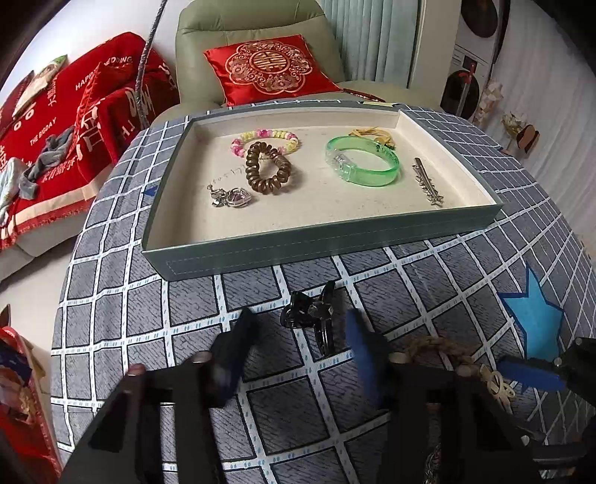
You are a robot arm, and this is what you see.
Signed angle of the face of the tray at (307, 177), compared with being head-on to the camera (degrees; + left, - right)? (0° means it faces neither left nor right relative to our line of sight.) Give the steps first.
Normal (right, down, forward): x=0.02, y=-0.61, z=-0.79
Result: -5
